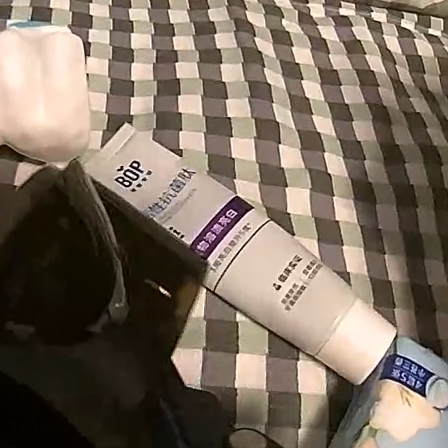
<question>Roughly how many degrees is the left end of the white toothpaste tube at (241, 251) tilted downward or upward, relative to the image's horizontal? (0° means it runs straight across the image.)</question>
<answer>40 degrees upward</answer>
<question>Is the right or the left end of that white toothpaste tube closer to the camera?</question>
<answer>The right end</answer>
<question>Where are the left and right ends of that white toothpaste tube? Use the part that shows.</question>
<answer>(99, 139) and (374, 368)</answer>
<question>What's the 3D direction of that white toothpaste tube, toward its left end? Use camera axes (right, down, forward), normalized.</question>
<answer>(-0.72, -0.56, 0.41)</answer>
